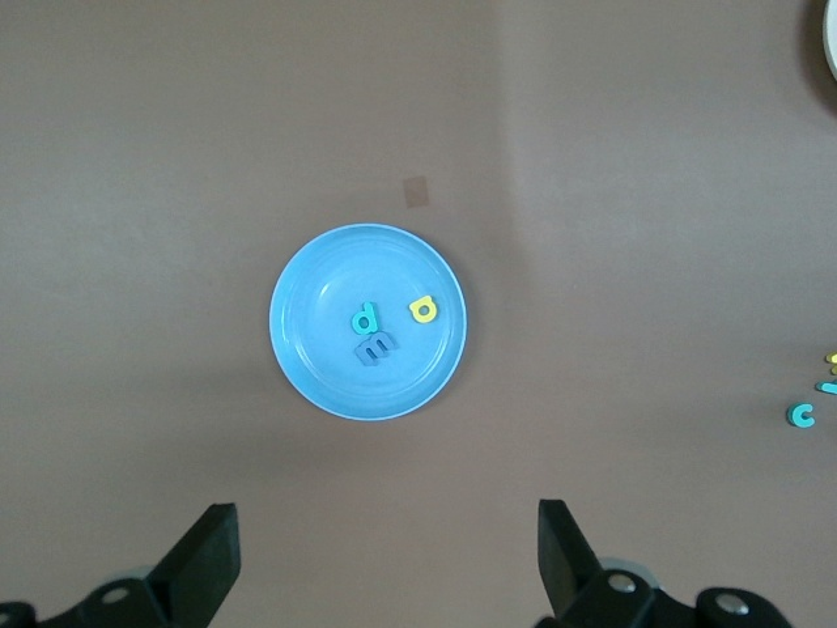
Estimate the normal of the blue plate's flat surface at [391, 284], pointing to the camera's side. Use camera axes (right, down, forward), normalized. (-0.04, 0.06, -1.00)
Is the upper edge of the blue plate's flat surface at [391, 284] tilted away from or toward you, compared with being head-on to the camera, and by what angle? 0°
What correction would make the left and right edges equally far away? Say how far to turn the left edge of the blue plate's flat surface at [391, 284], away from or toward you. Turn it 5° toward me
